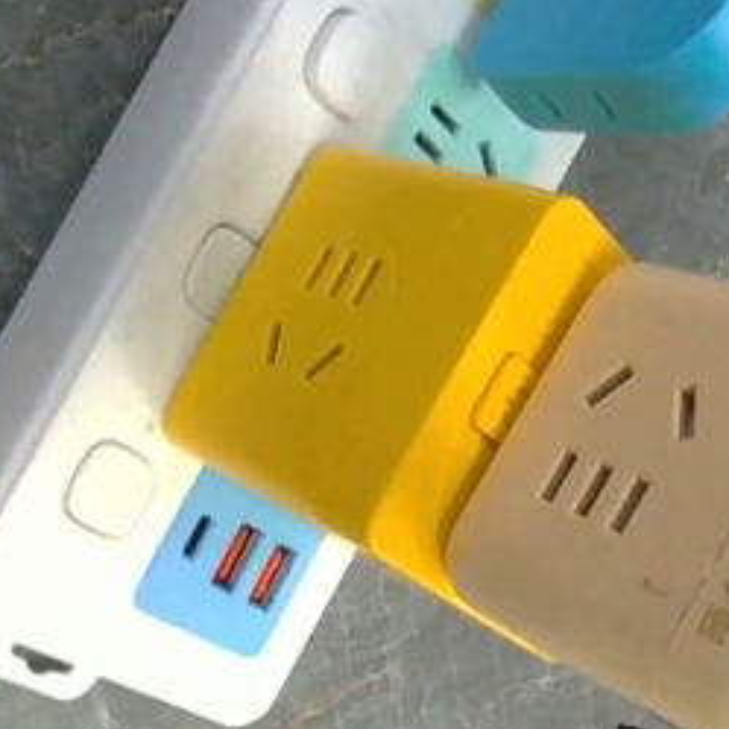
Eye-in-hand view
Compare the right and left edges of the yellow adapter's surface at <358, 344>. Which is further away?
left
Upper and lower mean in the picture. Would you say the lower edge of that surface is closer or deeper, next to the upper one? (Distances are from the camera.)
closer
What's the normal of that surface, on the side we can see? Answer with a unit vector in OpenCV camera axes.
[-0.59, -0.47, -0.66]
